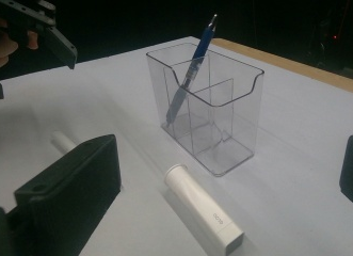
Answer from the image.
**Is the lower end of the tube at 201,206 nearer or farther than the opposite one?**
Nearer

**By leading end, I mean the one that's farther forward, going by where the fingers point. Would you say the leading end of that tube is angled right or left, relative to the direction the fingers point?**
Left

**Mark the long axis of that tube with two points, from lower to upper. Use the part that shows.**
236,247 and 169,169

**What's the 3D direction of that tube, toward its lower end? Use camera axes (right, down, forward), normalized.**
[0.53, 0.49, -0.69]

